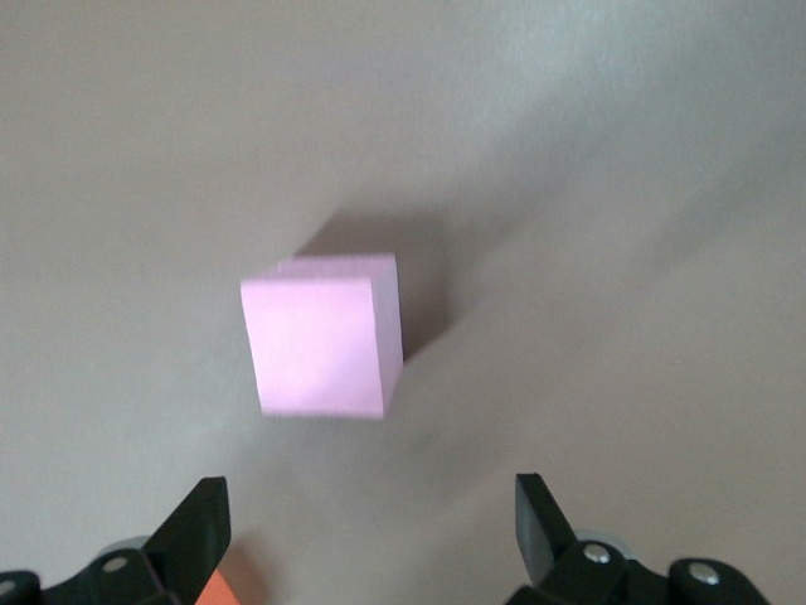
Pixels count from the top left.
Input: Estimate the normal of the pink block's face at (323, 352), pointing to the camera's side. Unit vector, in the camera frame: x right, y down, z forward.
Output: [-0.15, 0.29, -0.95]
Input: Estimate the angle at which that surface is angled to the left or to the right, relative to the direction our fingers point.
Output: left by 9 degrees
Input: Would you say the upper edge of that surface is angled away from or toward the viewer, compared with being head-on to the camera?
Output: toward
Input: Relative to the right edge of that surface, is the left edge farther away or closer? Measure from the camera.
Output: farther away
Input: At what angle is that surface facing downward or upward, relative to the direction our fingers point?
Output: down by 11 degrees
